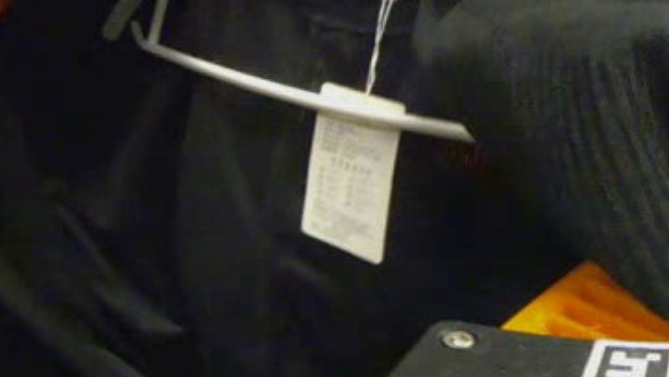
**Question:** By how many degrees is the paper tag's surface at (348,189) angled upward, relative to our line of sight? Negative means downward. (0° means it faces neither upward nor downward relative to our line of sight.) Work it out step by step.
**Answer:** Normal (right, down, forward): (-0.57, 0.19, -0.80)
Result: -13

